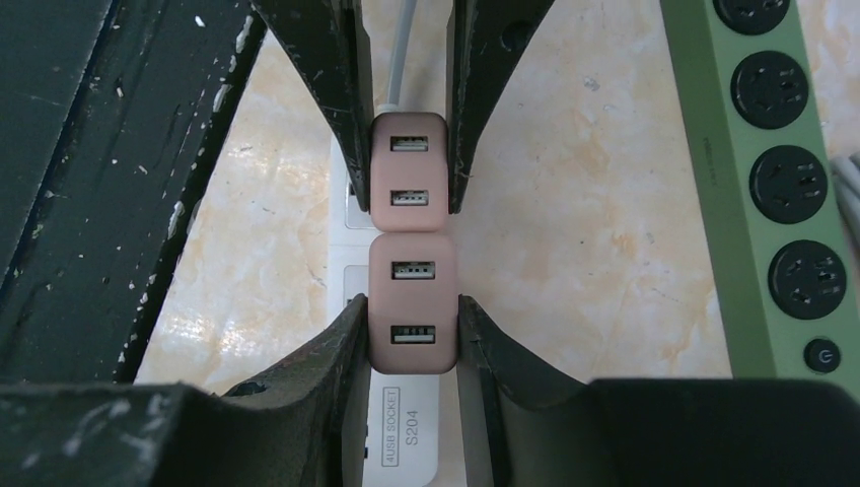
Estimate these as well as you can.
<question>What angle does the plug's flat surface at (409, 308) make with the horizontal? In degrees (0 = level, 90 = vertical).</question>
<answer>7 deg</answer>
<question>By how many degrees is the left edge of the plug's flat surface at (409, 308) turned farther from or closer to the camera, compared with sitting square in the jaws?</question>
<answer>Closer by 2 deg</answer>
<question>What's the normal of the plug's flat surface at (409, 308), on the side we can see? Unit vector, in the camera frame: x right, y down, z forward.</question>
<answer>x=0.04, y=-0.16, z=-0.99</answer>
